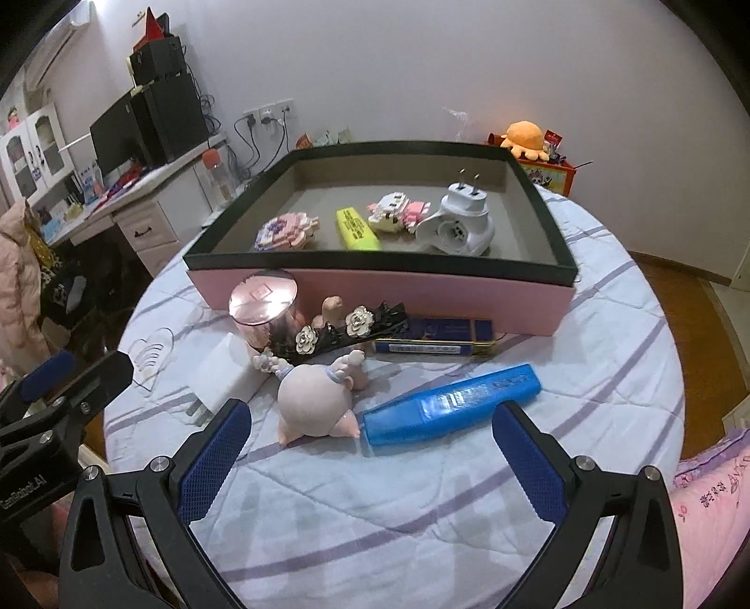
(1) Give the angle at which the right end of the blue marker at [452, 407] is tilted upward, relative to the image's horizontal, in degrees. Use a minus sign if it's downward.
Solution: 19
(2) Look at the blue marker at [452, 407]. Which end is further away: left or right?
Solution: the right end
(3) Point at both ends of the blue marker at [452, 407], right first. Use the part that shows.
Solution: [537, 374] and [364, 434]
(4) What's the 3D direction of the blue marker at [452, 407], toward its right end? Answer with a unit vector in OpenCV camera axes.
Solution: x=0.96, y=-0.24, z=0.11
